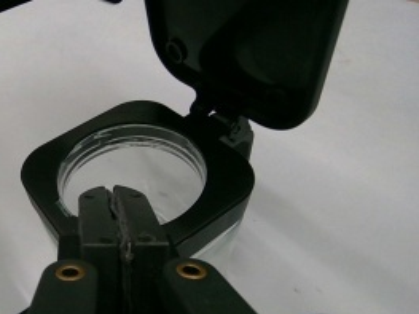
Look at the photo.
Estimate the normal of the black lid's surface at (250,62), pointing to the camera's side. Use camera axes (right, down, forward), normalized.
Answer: x=-0.68, y=0.48, z=-0.55
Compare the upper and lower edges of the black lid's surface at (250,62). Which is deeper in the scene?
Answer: Lower
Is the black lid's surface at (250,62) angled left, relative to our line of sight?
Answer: Yes
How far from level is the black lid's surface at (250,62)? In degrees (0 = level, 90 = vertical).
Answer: 88°
